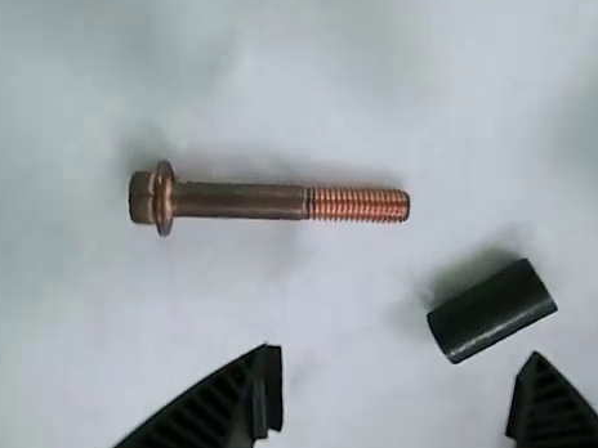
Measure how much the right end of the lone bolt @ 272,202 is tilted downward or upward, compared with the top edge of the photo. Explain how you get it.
Ends: right 410,206; left 128,198
Result: 2° down.
